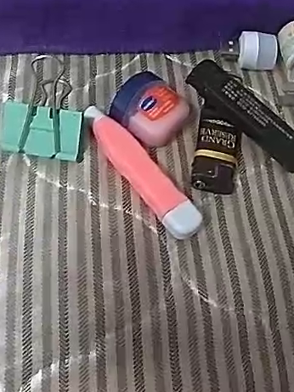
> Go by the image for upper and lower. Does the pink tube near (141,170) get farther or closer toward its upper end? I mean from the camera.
farther
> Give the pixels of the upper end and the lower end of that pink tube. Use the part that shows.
(87,109) and (195,232)
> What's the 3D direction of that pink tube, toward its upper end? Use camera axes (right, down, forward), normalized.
[-0.62, -0.72, 0.32]
